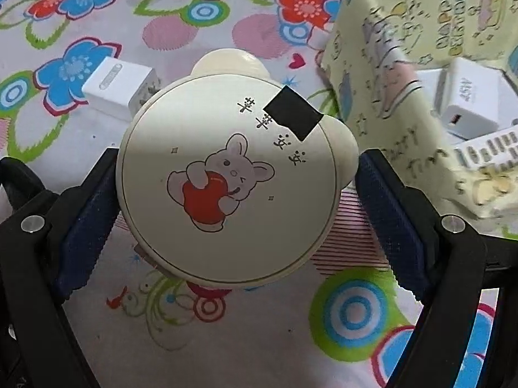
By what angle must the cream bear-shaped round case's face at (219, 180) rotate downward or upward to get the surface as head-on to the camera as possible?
turn it down by 8°
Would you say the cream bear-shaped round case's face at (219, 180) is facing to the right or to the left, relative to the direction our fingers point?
right
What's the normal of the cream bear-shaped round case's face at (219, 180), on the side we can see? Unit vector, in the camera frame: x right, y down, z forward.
(0.17, -0.10, -0.98)
